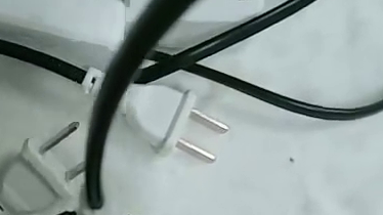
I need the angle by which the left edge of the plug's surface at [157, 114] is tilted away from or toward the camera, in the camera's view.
Toward by 17°
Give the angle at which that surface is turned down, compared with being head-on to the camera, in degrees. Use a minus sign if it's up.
-16
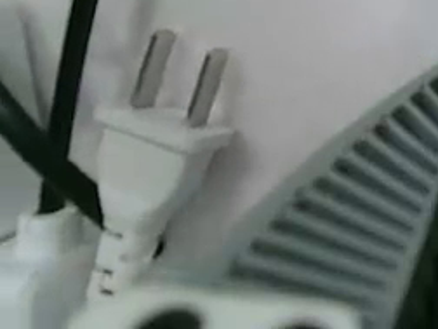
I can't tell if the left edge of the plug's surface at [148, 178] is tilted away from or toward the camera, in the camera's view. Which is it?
Away
